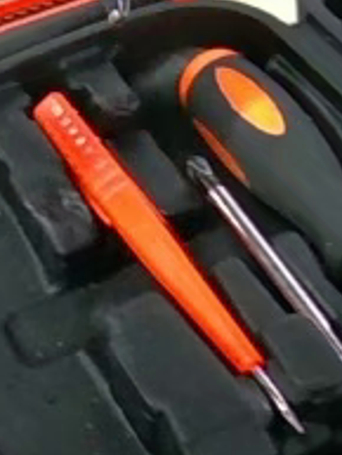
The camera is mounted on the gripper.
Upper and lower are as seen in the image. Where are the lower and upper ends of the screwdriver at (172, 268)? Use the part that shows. (302, 432) and (40, 101)
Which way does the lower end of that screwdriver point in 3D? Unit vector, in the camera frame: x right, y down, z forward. [0.52, 0.63, -0.58]
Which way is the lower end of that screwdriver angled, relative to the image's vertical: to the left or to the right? right
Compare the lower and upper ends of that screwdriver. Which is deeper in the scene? upper
